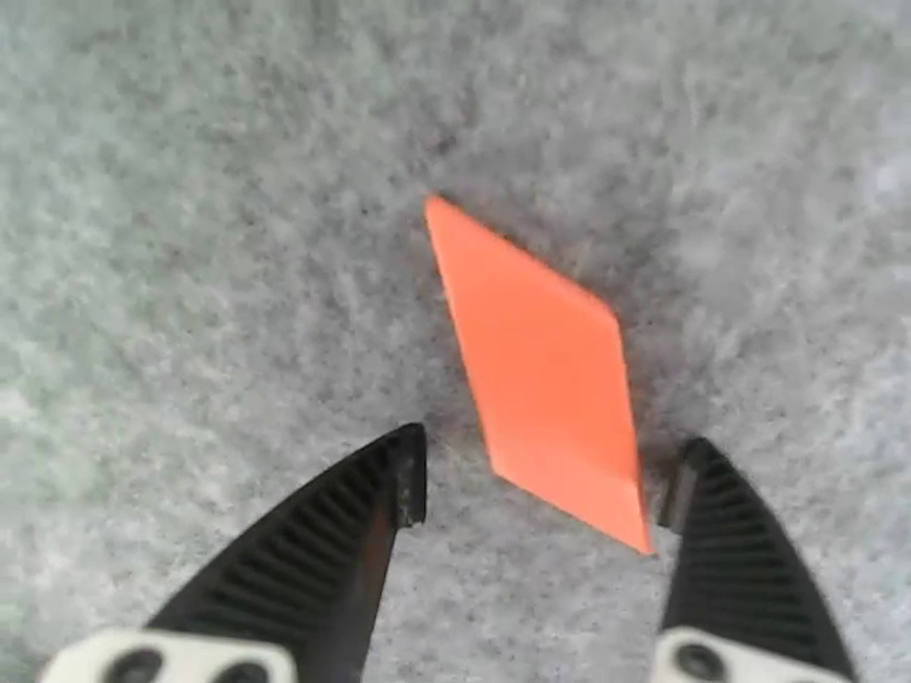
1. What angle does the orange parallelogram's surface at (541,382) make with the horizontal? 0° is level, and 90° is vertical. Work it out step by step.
Normal (right, down, forward): (-0.17, 0.39, -0.90)
Up: (-0.09, 0.40, -0.91)
Result: 5°
